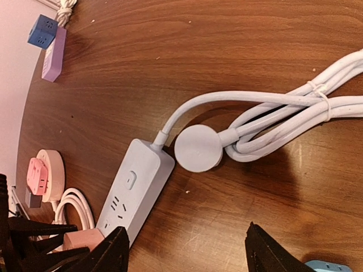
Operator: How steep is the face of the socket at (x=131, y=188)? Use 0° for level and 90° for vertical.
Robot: 2°.
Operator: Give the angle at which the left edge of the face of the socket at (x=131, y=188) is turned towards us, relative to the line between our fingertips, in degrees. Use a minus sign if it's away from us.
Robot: -29
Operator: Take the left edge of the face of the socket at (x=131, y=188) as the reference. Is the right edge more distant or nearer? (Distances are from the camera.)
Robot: Nearer.
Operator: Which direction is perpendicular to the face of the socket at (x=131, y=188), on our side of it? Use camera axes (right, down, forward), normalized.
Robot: [-0.51, -0.13, -0.85]
